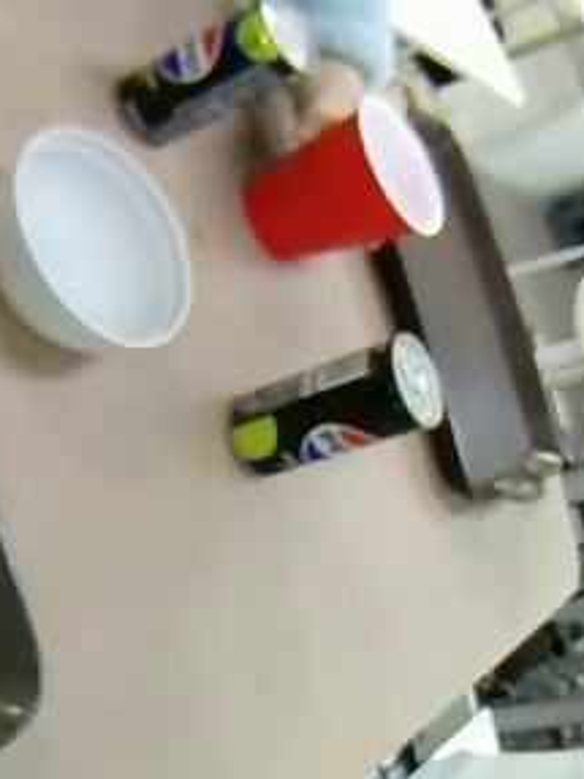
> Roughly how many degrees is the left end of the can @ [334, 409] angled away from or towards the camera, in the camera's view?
Away by 28°.
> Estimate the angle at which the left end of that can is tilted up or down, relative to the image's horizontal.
Down by 19°.
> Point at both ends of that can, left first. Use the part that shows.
[231, 445] and [438, 374]
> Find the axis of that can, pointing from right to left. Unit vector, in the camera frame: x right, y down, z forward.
(-0.82, 0.31, 0.49)
